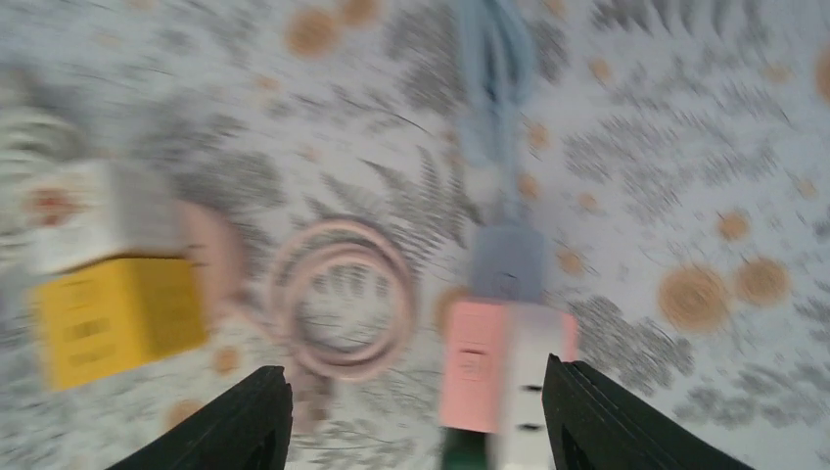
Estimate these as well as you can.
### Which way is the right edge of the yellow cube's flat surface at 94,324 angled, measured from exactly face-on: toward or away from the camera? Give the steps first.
Normal (right, down, forward): (-0.12, -0.05, -0.99)
Result: toward the camera

